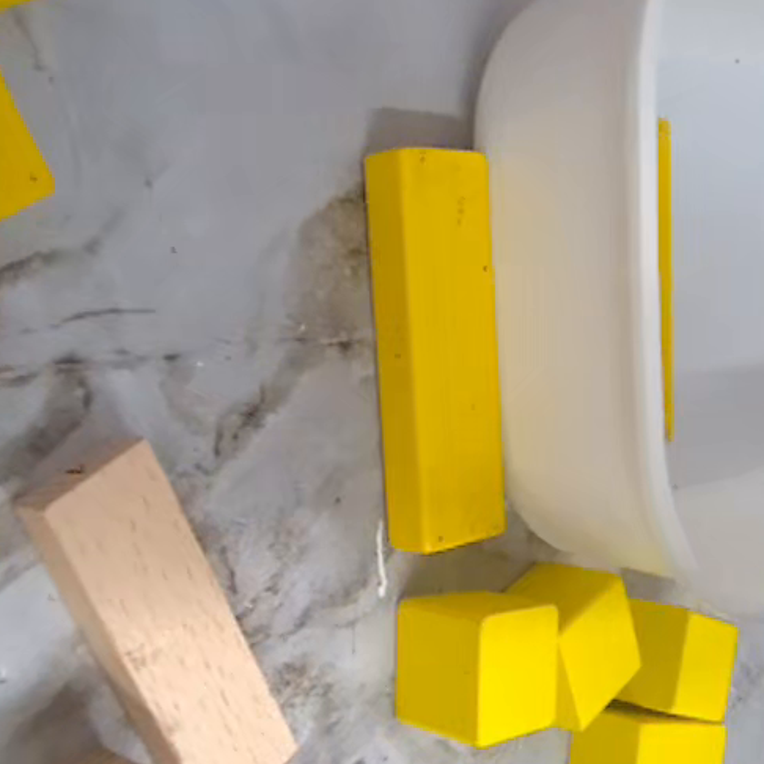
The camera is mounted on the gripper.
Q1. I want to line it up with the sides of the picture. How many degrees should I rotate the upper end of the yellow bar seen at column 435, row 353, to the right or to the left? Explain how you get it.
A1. Ends: upper column 425, row 146; lower column 444, row 552
Result: Turn it 3 degrees to the right

